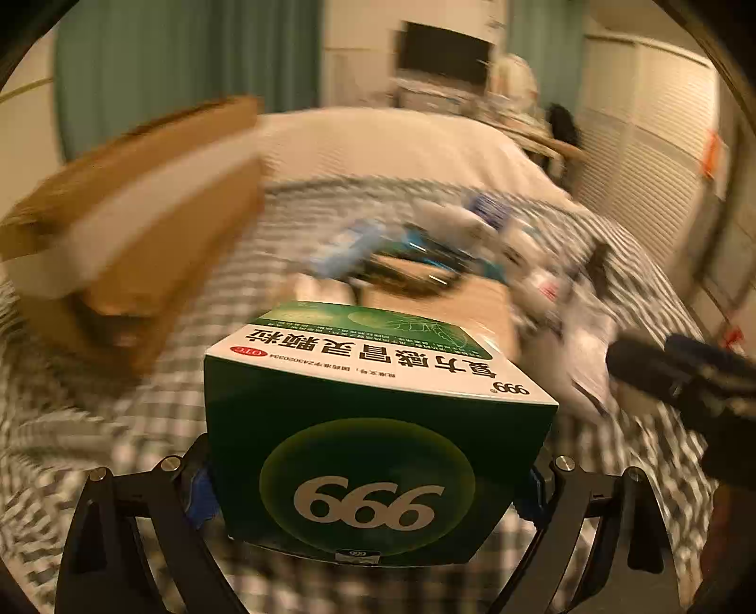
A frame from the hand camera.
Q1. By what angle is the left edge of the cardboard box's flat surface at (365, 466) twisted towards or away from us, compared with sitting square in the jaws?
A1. 2 degrees away from us

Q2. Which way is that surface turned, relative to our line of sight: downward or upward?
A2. downward

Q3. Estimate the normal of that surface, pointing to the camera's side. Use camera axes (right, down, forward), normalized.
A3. (0.02, 0.15, -0.99)

